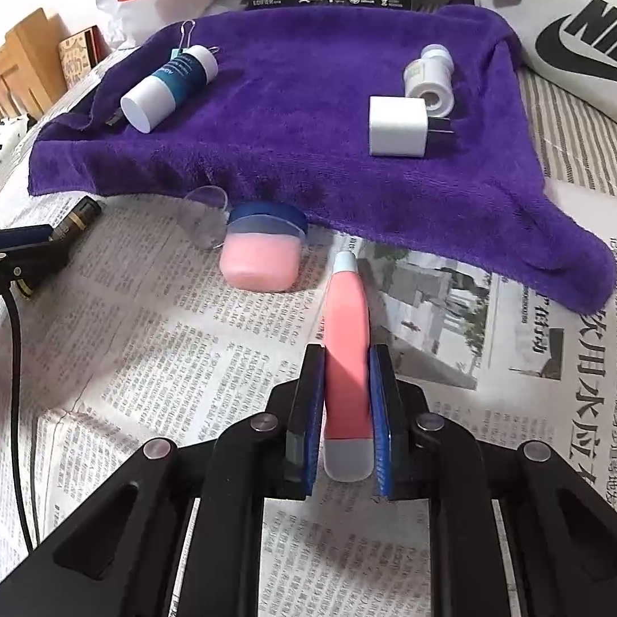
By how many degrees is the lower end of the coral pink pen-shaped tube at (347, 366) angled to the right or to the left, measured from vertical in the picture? right by 1 degree
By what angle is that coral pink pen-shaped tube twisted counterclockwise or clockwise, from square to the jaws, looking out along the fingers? CCW by 1 degree
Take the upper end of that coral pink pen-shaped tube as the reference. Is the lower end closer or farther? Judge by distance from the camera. closer
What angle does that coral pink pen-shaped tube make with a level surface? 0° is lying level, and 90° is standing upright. 5 degrees
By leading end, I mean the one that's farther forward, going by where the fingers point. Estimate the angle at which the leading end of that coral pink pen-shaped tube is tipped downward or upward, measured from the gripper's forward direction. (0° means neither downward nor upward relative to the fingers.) up by 46 degrees
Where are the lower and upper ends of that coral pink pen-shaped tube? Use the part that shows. (348, 481) and (346, 251)
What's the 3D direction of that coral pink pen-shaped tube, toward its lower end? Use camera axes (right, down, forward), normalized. x=-0.04, y=0.93, z=-0.38
